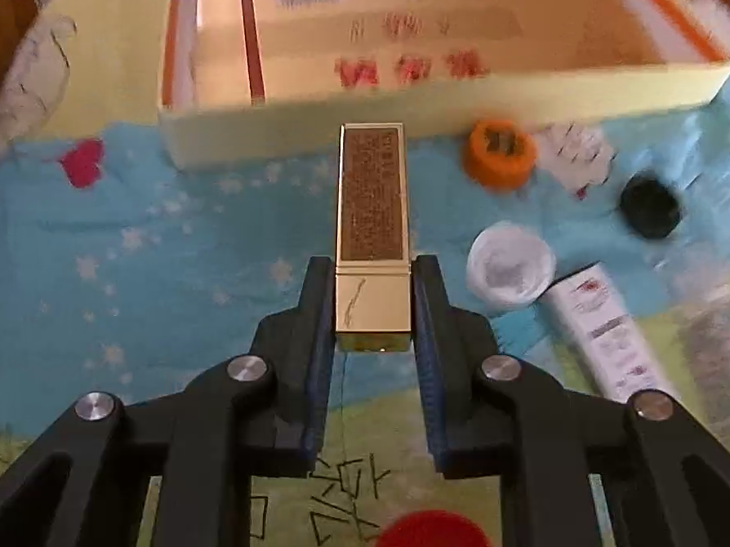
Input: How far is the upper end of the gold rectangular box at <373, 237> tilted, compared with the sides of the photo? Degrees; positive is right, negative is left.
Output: -1
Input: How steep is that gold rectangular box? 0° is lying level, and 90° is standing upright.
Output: 7 degrees.
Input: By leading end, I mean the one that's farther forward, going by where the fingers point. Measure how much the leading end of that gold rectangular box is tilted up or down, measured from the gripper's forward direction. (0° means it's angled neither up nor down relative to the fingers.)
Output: Up by 40 degrees.
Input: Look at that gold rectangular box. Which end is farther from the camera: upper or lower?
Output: The upper end.
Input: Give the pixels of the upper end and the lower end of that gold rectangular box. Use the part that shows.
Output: <372, 123> and <374, 352>
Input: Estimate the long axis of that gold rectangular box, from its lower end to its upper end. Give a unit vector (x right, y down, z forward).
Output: x=0.00, y=-0.94, z=0.33
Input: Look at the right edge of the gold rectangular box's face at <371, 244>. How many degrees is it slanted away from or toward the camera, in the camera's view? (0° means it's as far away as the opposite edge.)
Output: 0 degrees.
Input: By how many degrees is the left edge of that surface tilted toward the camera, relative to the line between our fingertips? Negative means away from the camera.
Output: 0
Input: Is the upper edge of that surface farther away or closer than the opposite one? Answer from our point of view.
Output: Farther away.
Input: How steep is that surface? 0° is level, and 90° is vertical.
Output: 9 degrees.
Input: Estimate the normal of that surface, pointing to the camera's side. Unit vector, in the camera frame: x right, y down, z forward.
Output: x=-0.01, y=-0.33, z=-0.94
